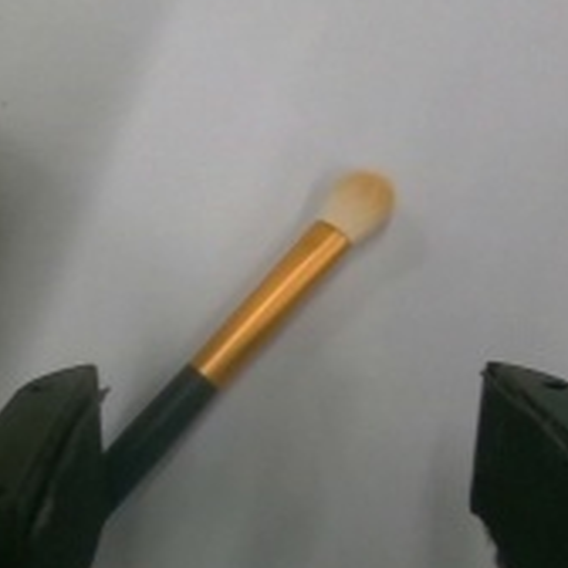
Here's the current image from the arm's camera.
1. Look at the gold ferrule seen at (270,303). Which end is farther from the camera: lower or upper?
Upper.
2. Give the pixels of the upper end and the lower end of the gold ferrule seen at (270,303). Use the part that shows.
(337,229) and (204,376)
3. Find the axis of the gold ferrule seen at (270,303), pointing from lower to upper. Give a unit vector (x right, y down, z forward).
x=0.65, y=-0.72, z=0.25
